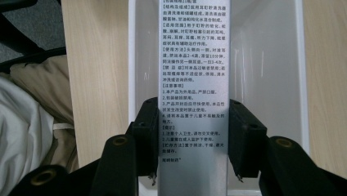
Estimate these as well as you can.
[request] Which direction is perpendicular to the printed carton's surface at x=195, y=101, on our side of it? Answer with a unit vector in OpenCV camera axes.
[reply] [0.03, 0.01, -1.00]
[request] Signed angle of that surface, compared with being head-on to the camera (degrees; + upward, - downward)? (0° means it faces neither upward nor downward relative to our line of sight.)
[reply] -2
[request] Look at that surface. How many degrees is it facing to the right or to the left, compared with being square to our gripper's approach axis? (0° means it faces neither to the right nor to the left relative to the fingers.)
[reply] 1° right
